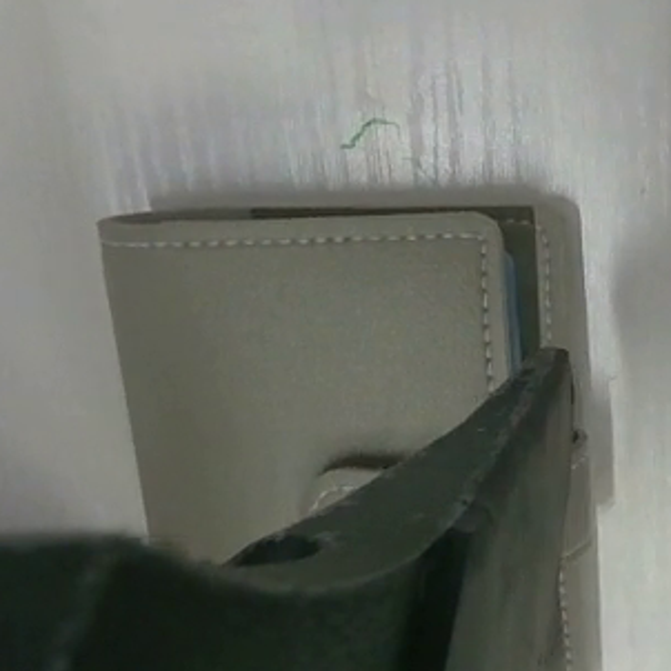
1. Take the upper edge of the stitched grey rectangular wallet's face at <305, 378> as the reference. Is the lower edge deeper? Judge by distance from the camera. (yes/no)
Yes.
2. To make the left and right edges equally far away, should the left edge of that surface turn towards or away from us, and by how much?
Turn it towards us by 37°.
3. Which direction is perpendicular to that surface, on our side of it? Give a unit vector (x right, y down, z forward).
(-0.57, 0.17, -0.80)
